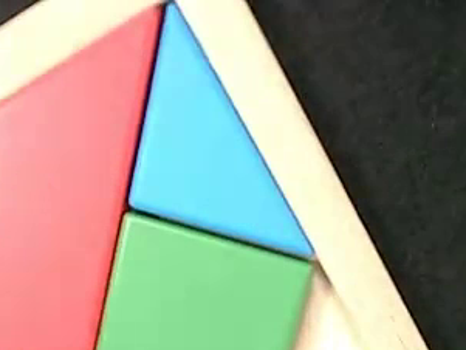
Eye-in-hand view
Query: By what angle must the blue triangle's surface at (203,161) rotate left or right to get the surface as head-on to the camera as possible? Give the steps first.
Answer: Normal (right, down, forward): x=-0.07, y=0.04, z=-1.00
Result: turn it right by 6 deg
